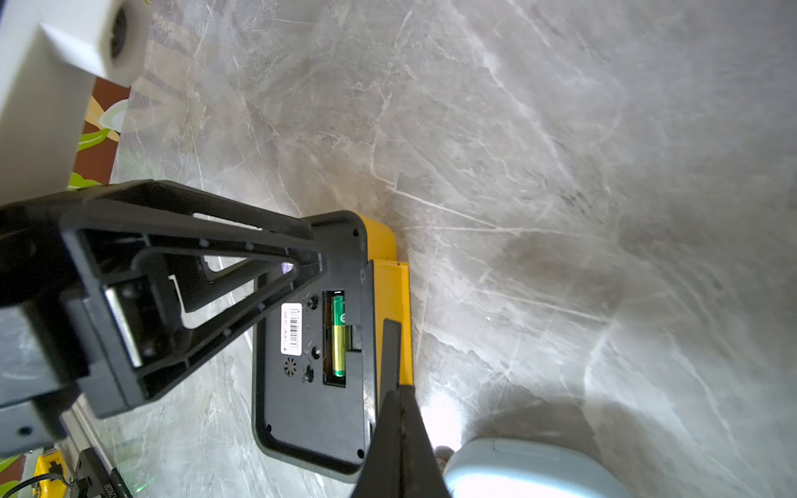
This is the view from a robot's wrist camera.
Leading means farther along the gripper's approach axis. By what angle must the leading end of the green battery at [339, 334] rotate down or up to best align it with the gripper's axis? turn it 55° down
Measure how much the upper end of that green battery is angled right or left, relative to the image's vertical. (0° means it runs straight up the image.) 1° left
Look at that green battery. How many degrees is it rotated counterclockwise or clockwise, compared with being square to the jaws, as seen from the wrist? 4° counterclockwise
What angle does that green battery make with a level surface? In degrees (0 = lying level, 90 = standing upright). 2°
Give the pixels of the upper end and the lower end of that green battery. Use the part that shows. [338, 294] and [339, 377]
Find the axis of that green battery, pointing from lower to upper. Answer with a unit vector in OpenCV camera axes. [-0.04, -0.99, 0.14]
